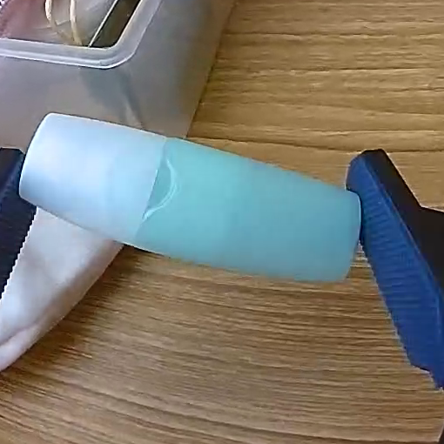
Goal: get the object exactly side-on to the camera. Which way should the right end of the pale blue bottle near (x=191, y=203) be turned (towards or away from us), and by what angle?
Turn it 2° towards us
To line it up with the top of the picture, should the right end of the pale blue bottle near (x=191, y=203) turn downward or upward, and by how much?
Turn it 17° upward
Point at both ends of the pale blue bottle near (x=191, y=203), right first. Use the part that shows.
(x=359, y=248) and (x=27, y=148)
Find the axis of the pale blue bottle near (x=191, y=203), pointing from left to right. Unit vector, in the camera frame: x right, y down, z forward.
x=0.95, y=0.28, z=0.09
